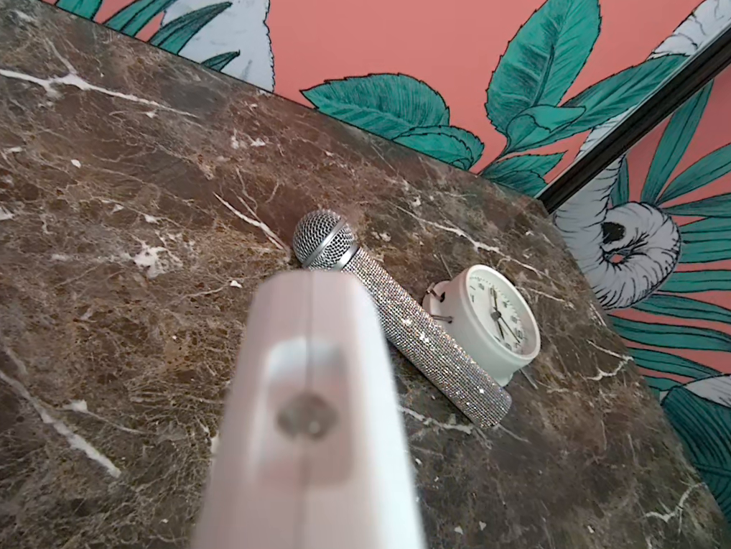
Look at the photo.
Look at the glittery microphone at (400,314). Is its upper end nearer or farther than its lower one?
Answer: Nearer
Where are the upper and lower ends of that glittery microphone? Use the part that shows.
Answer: (306,213) and (499,421)
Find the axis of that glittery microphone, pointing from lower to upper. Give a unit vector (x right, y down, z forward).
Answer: (-0.70, -0.70, -0.14)
